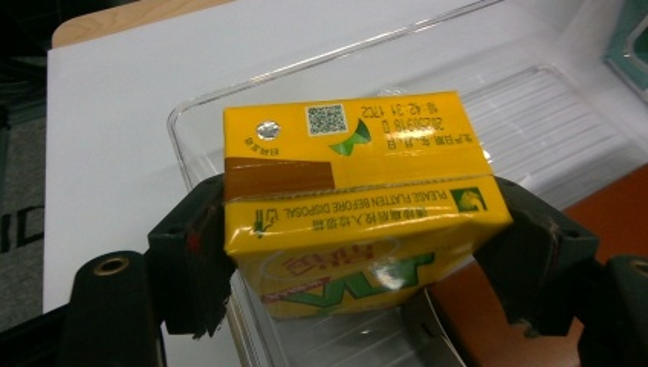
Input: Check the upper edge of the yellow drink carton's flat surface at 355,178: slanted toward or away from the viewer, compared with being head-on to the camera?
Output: Away from the viewer
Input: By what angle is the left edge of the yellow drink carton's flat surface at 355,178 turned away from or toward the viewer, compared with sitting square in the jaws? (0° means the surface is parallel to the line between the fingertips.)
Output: 2° toward the viewer
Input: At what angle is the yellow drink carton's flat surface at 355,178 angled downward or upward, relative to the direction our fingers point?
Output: 44° upward
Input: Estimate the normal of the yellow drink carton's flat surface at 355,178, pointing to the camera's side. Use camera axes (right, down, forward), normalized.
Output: x=0.04, y=-0.43, z=-0.90
